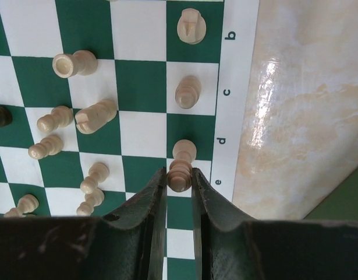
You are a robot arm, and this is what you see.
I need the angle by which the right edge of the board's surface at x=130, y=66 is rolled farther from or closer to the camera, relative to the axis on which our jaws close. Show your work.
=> Normal (right, down, forward): [-0.10, 0.37, -0.92]
Line between the fingertips: [1.00, 0.01, -0.02]
Result: 4 deg closer to the camera
